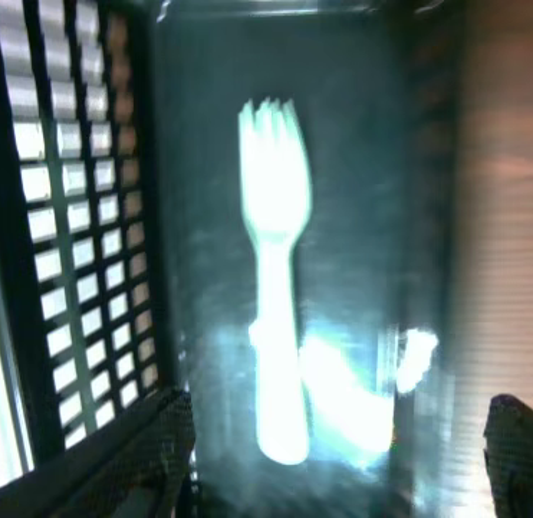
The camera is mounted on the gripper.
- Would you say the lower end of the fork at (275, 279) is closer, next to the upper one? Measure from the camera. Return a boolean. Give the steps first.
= Ends: lower (278, 465); upper (272, 100)
Axis, upper to lower (right, down, forward): x=0.02, y=0.97, z=0.25
Result: False
